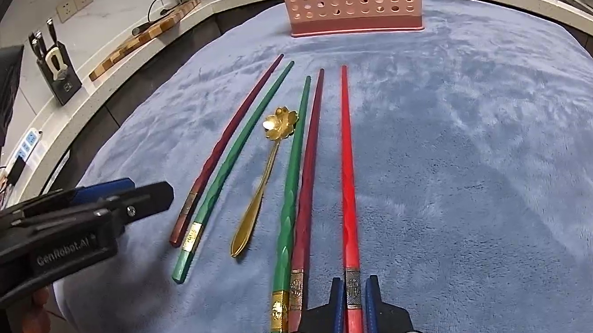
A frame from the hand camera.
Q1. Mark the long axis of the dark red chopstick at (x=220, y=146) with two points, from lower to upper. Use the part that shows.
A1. (x=172, y=246) and (x=282, y=54)

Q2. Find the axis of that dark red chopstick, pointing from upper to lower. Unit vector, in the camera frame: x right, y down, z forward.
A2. (-0.25, 0.75, -0.61)

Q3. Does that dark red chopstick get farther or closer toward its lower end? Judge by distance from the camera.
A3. closer

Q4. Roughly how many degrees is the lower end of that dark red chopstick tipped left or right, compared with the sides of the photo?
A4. 30 degrees left

